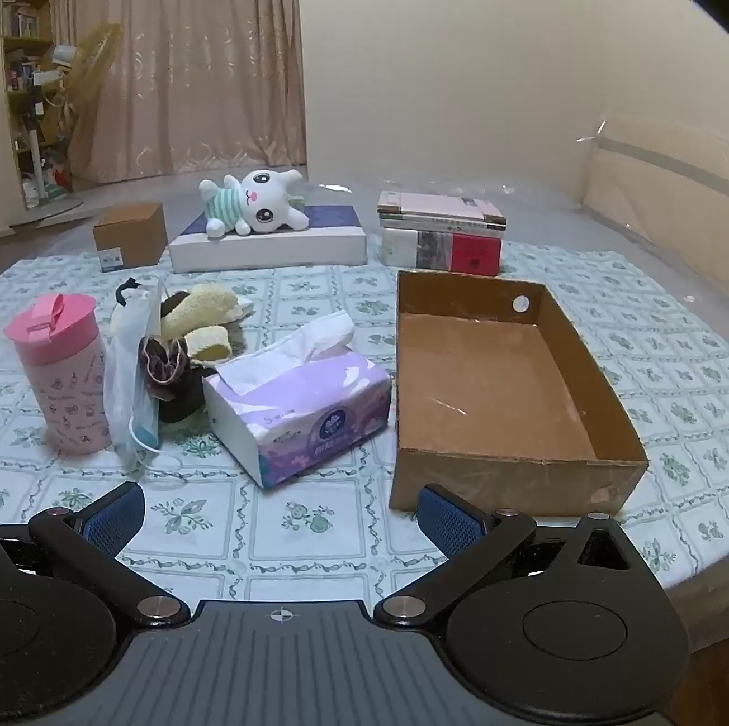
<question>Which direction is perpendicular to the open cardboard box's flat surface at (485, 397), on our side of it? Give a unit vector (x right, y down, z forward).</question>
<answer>(0.05, -0.83, -0.56)</answer>
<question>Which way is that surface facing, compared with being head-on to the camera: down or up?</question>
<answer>up</answer>
